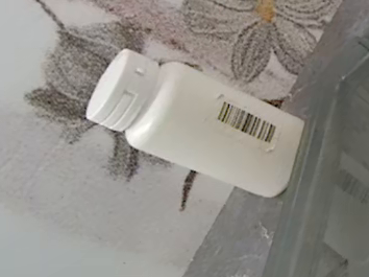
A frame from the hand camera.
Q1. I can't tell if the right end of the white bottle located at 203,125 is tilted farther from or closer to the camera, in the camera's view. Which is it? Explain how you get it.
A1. Ends: right 295,167; left 100,77
Axis, left to right (right, down, forward): x=0.88, y=0.43, z=0.21
Result: farther

